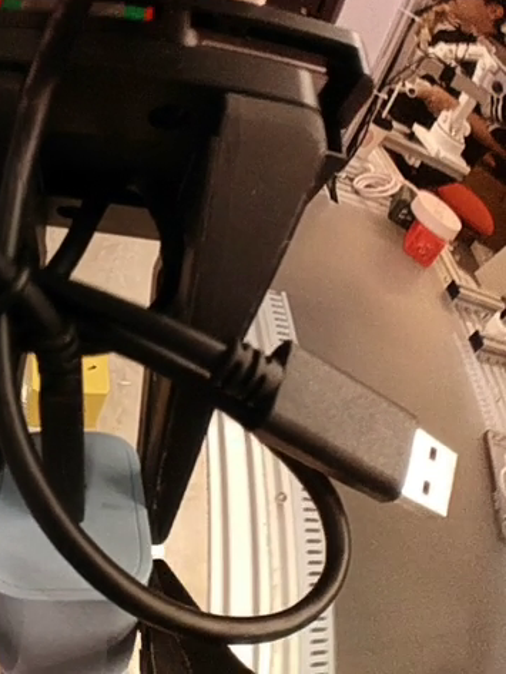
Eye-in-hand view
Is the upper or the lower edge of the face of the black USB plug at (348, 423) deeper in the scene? The upper edge.
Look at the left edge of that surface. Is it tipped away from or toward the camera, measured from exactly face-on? Toward the camera.
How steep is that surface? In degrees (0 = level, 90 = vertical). 21°.
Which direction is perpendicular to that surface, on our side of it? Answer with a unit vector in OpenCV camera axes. (0.48, -0.27, -0.84)
